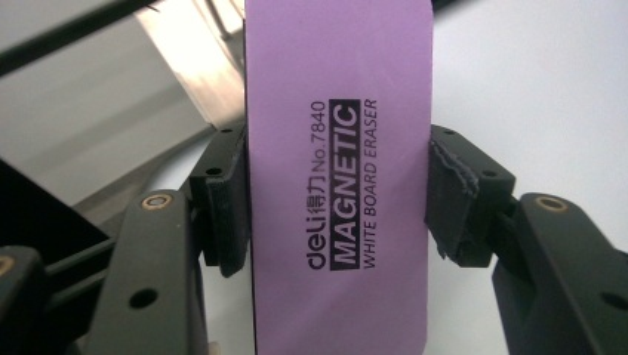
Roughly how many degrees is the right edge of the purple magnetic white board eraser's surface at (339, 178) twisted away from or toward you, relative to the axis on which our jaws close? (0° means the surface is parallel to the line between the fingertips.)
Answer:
Away from me by 6 deg
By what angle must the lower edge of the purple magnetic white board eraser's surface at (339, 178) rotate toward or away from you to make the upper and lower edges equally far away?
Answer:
Turn it toward me by 7 deg
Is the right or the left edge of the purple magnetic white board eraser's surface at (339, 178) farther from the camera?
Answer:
The right edge
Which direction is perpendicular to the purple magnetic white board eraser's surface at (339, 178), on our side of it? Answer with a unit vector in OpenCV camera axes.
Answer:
(0.11, 0.11, -0.99)
